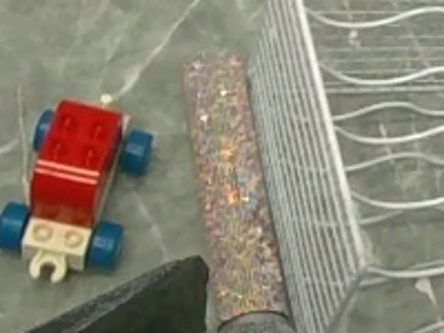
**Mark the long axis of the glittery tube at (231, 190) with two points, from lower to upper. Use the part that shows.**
(254, 322) and (207, 56)

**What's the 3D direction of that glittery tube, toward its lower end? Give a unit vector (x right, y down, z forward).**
x=0.13, y=0.82, z=-0.56

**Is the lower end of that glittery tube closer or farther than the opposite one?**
Closer

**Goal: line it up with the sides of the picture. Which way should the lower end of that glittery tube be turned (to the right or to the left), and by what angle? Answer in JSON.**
{"turn": "left", "degrees": 10}

